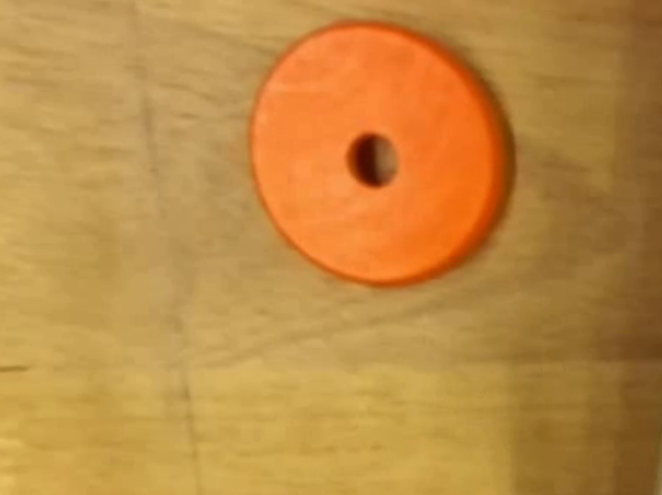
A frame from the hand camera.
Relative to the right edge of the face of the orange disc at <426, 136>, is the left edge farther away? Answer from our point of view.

yep

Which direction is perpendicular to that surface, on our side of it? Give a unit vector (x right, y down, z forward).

(-0.22, 0.09, -0.97)

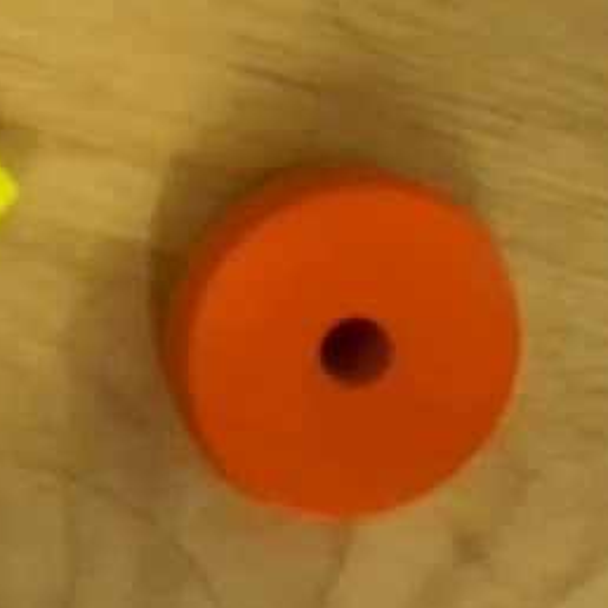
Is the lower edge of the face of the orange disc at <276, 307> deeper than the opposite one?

yep

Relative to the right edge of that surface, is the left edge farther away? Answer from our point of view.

nope

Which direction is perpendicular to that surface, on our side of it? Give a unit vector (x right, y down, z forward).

(0.23, 0.27, -0.93)

